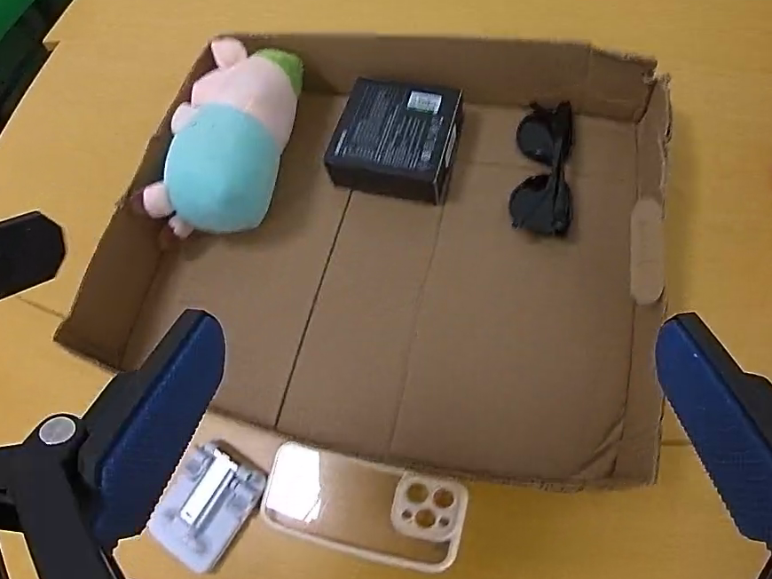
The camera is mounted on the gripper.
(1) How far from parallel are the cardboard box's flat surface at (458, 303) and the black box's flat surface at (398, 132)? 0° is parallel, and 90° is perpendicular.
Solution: 2 degrees
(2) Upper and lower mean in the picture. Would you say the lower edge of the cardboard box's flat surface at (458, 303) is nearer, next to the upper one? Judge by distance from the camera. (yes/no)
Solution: Yes
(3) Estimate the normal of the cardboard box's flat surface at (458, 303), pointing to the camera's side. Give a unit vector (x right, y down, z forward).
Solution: [-0.18, -0.35, -0.92]
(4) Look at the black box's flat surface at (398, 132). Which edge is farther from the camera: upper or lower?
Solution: Upper
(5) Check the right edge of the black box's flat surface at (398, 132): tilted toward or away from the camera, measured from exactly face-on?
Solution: Toward
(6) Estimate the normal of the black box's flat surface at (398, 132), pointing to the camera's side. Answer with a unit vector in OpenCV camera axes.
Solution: [-0.16, -0.33, -0.93]
